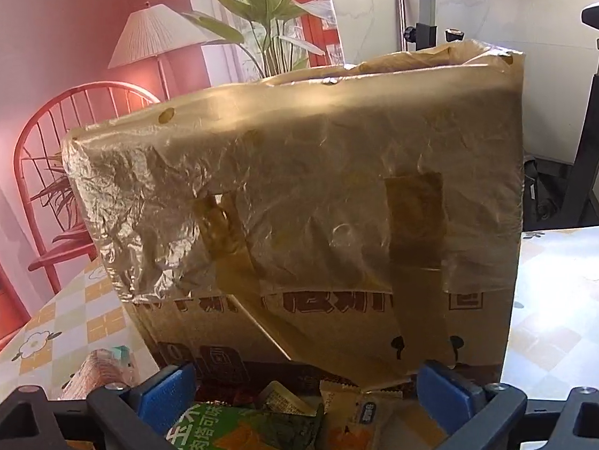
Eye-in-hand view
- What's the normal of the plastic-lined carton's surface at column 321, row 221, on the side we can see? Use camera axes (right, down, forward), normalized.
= x=-0.26, y=0.47, z=-0.85
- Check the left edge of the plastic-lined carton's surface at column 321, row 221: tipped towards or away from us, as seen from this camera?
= Away.
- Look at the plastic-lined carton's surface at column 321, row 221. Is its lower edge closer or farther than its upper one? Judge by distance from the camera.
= Farther.
